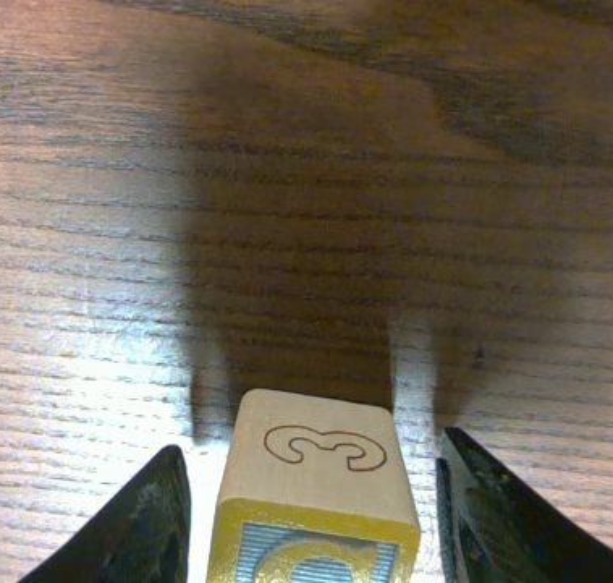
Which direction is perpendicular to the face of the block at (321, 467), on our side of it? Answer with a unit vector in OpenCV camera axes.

x=0.12, y=-0.92, z=-0.38

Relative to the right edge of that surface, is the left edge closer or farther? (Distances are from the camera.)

Closer.

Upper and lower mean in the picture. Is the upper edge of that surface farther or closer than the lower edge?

Farther.

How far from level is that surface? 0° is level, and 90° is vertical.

86°.

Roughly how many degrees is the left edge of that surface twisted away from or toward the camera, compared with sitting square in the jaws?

6° toward the camera.

